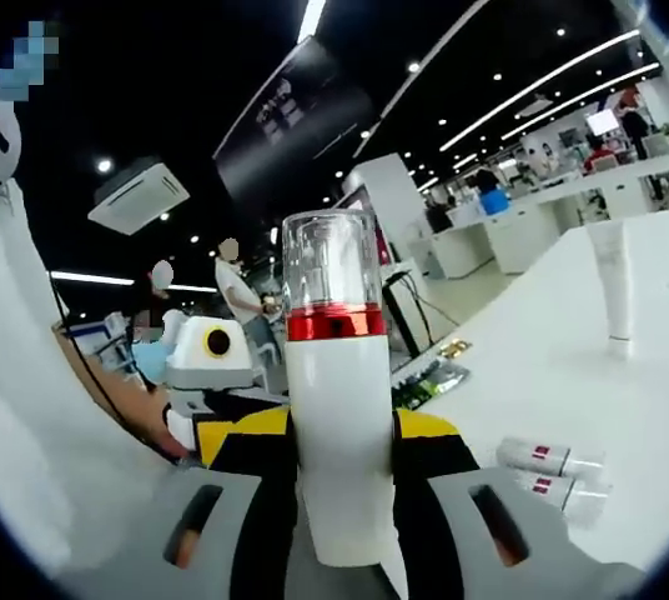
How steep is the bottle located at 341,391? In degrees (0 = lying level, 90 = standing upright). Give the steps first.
Ends: upper 328,209; lower 357,566
Axis, lower to upper (right, down, forward): [-0.07, -0.99, 0.13]
Up: [-0.45, -0.88, -0.11]
Result: 63°
